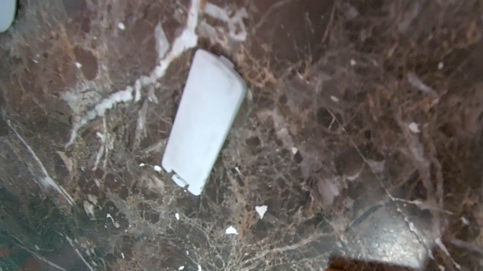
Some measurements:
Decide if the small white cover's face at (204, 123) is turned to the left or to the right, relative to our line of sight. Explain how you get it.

Normal (right, down, forward): x=-0.62, y=0.16, z=-0.77
Result: left

